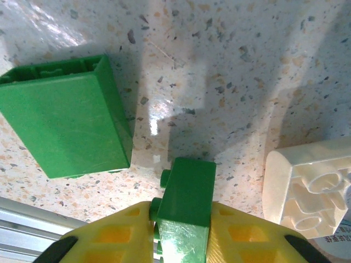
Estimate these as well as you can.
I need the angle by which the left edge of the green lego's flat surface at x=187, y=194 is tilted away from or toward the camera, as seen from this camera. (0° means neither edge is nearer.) away by 1°
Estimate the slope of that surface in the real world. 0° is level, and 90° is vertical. 85°
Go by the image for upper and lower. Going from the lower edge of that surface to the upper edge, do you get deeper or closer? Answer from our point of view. deeper
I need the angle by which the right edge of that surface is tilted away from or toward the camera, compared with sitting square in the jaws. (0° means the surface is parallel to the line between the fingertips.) toward by 2°
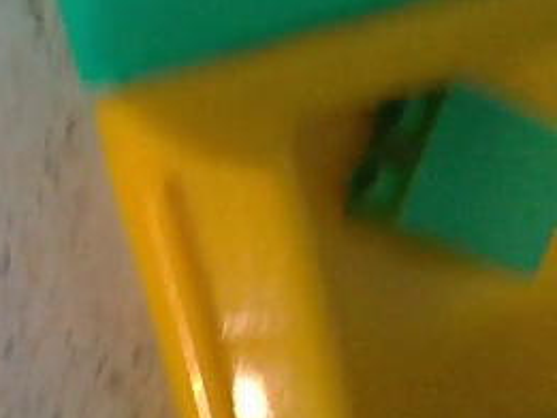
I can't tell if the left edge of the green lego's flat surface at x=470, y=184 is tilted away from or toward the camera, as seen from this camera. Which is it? toward
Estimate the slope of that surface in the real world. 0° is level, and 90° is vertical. 1°
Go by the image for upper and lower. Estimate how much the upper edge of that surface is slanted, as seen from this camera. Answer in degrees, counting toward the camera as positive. 5
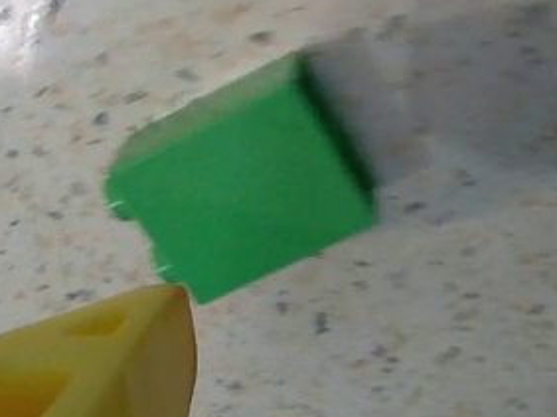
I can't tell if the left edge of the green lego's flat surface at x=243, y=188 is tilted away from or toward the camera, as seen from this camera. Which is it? away
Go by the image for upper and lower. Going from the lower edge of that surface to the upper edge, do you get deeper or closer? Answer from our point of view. closer
